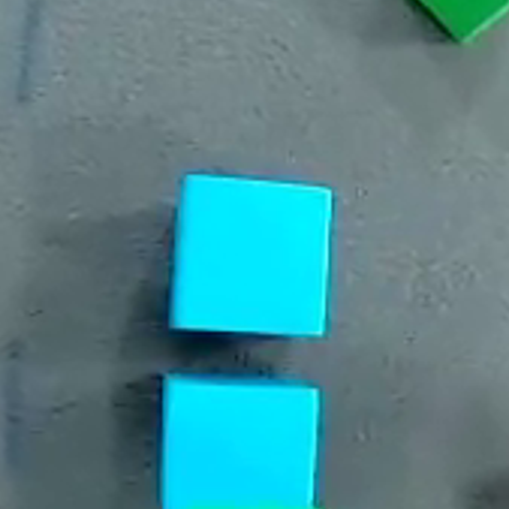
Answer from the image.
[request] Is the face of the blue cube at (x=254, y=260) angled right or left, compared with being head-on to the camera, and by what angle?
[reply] Right by 9°.
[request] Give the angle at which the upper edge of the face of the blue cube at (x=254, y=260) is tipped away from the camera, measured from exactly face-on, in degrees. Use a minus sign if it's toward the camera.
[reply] 8
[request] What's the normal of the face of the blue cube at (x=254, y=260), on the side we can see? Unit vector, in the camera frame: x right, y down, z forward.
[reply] x=0.16, y=-0.15, z=-0.98
